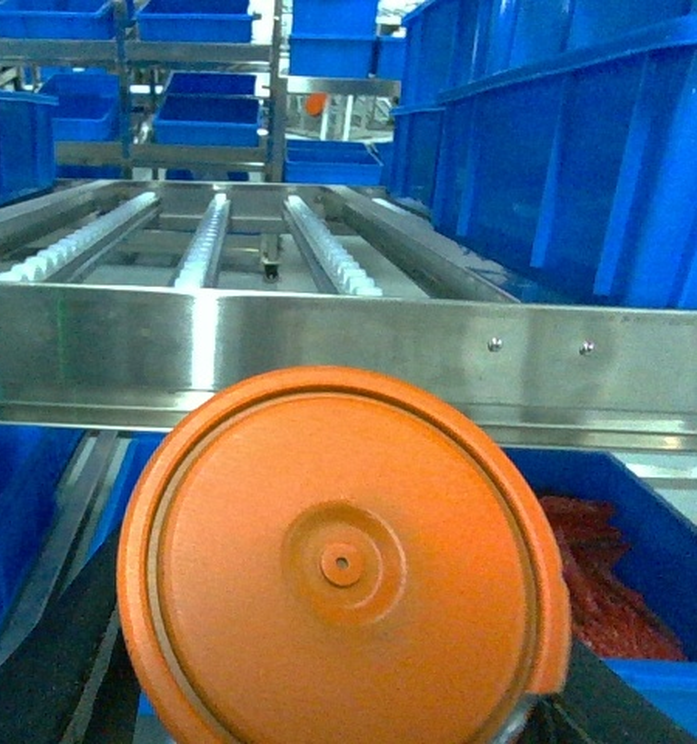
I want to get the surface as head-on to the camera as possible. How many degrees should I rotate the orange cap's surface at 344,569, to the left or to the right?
turn it to the left by 12°
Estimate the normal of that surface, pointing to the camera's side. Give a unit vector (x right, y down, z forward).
[0.22, -0.20, -0.96]
